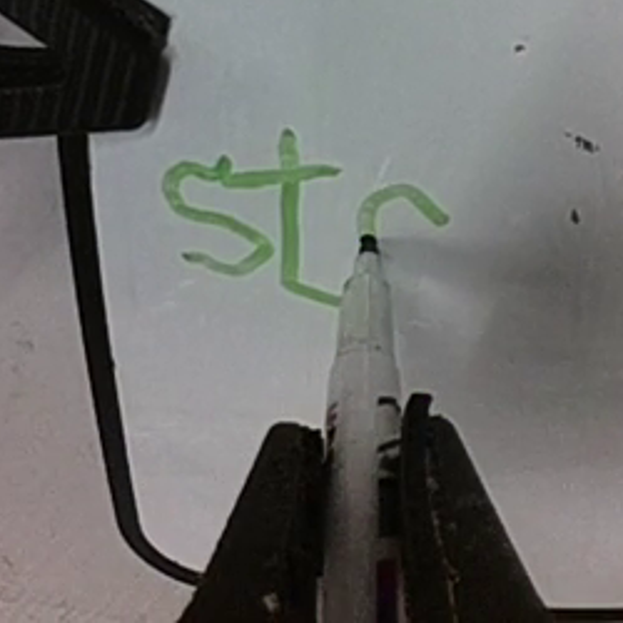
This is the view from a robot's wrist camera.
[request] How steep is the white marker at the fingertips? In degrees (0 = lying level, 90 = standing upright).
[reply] 39°
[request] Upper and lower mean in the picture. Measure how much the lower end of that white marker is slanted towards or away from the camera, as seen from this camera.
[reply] 59° towards
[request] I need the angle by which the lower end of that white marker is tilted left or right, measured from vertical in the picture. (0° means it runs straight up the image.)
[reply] 1° left
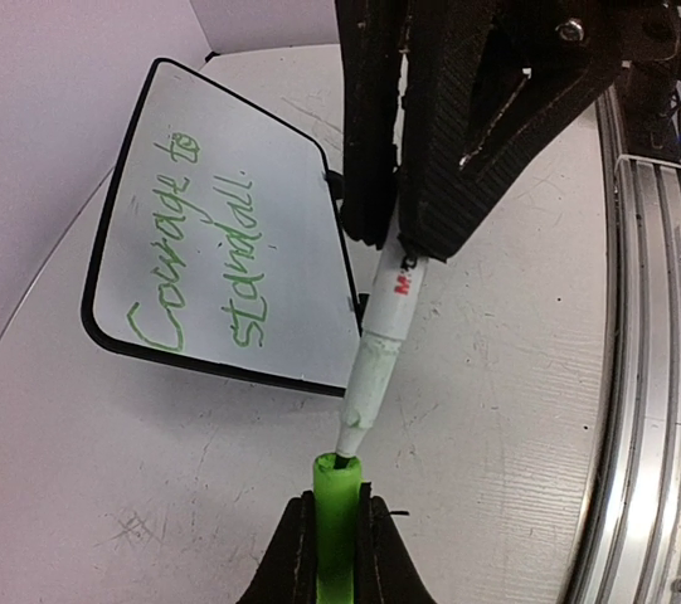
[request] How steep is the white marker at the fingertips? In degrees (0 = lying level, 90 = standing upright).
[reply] 35°
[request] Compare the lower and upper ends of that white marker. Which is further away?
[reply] Lower
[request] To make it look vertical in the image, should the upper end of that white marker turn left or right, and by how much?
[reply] Turn it 15° left
